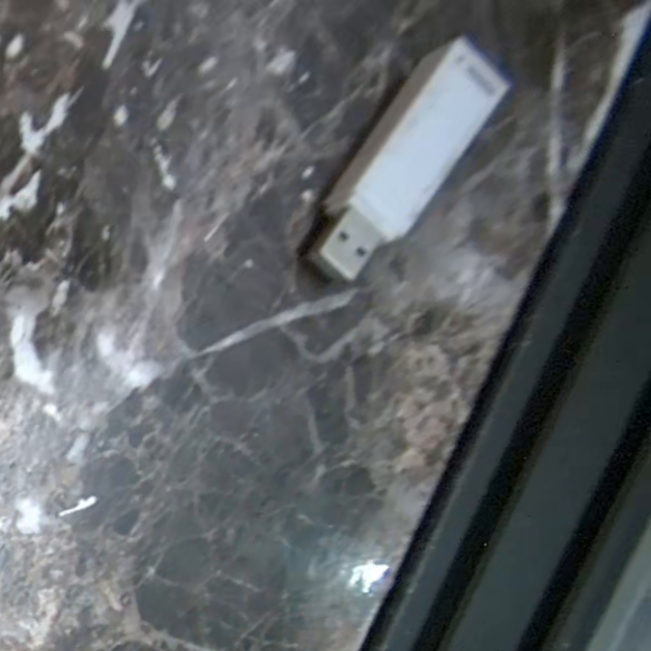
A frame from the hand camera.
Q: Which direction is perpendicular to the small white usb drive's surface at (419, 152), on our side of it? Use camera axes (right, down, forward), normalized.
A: [0.70, -0.12, -0.70]
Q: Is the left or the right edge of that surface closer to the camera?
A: the left edge
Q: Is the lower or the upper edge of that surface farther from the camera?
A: the upper edge
